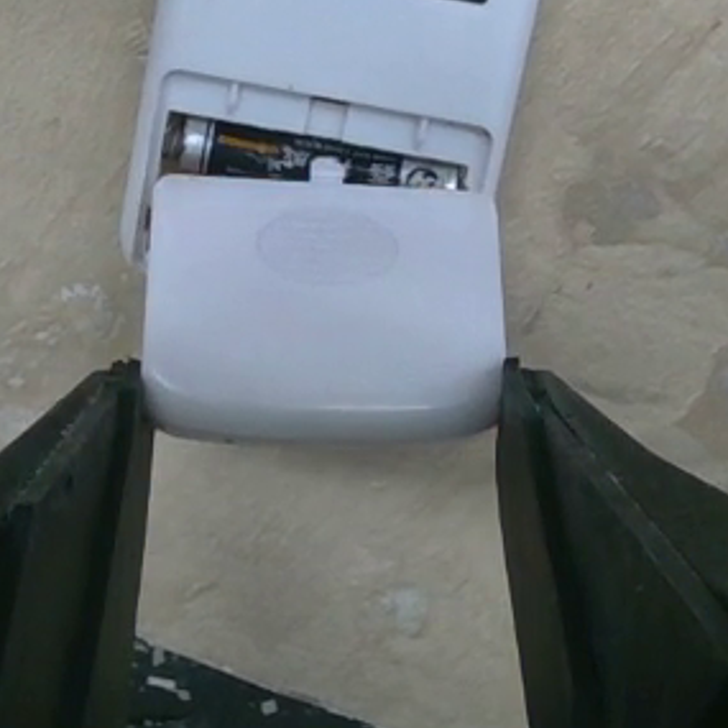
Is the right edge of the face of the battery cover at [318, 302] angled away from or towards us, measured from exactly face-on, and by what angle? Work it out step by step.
Normal (right, down, forward): (0.15, -0.22, -0.96)
Result: 7° away from us
